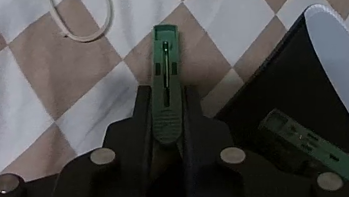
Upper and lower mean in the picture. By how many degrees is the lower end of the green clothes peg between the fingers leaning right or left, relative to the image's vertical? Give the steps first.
Ends: lower x=167, y=145; upper x=165, y=24
Result: 1° right
